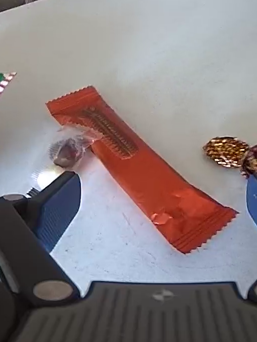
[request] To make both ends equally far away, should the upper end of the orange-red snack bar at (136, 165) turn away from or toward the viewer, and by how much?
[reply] Turn it 36° toward the viewer.
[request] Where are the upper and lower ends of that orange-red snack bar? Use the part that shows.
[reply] (65, 85) and (210, 243)
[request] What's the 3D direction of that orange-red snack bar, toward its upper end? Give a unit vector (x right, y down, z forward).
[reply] x=-0.55, y=-0.63, z=0.55
